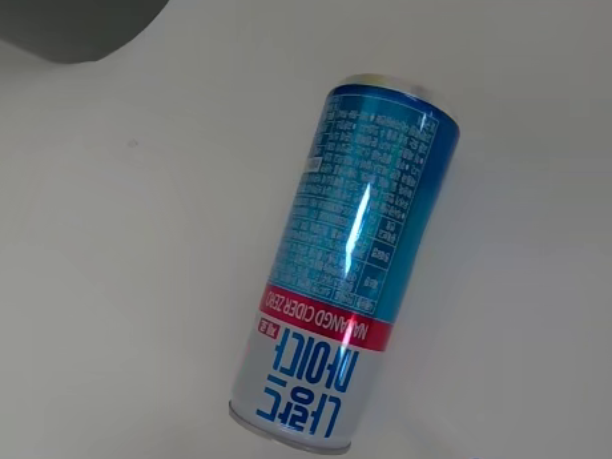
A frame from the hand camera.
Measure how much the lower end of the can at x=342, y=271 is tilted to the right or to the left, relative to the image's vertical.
to the left by 18°

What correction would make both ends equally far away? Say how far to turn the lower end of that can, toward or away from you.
turn it away from me by 3°

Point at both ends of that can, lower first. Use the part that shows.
x=284, y=443 and x=404, y=83

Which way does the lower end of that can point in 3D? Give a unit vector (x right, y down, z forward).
(-0.31, 0.95, -0.10)

